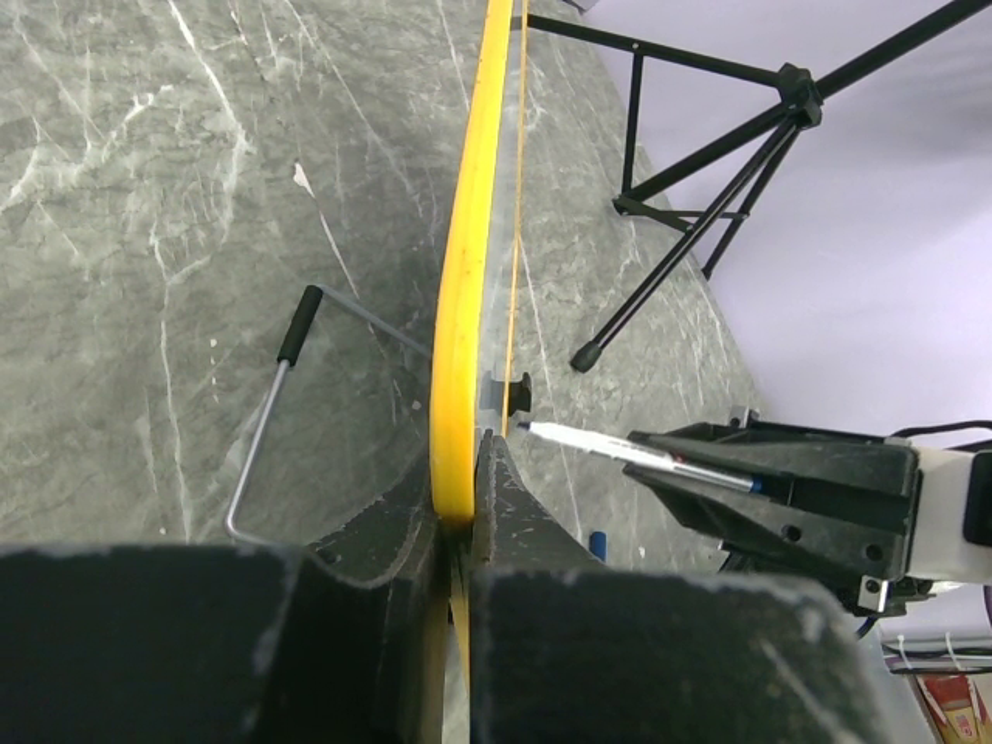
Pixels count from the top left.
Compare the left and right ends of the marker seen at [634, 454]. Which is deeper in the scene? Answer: the right end
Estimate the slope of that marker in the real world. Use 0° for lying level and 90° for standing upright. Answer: 23°
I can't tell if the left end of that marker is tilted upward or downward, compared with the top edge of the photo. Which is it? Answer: up
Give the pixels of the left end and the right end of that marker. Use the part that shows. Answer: [520, 423] and [760, 489]
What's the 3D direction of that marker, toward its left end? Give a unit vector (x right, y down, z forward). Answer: x=-0.93, y=-0.28, z=-0.25
